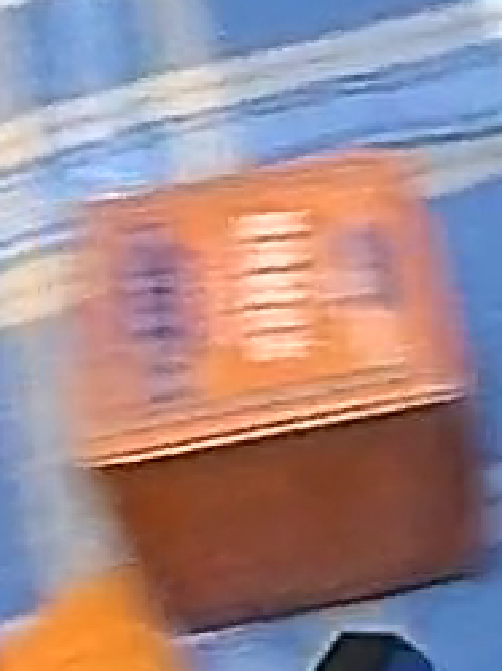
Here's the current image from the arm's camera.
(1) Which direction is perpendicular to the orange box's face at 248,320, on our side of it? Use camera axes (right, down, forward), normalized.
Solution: [-0.18, -0.59, -0.79]
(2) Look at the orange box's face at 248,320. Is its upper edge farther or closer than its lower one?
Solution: farther
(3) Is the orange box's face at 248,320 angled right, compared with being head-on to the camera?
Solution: no
